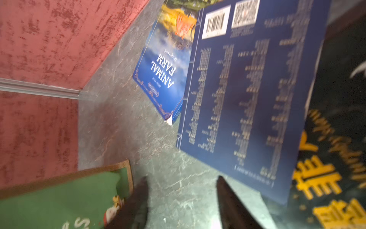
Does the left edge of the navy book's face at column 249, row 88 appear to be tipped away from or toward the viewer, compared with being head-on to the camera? away
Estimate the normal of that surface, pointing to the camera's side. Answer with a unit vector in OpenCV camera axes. (-0.66, -0.07, -0.75)
